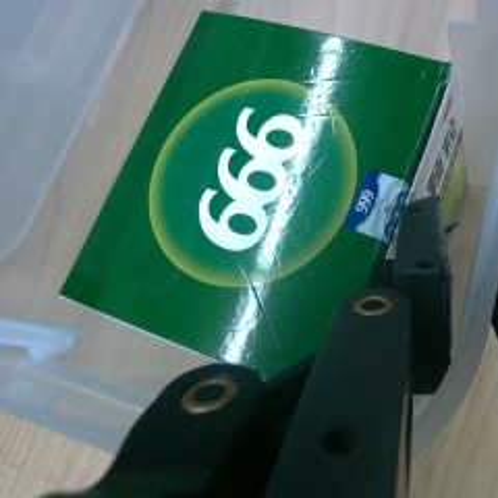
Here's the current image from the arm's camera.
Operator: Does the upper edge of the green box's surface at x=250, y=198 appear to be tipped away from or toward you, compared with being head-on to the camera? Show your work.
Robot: Normal (right, down, forward): (-0.49, -0.23, -0.84)
Result: Away.
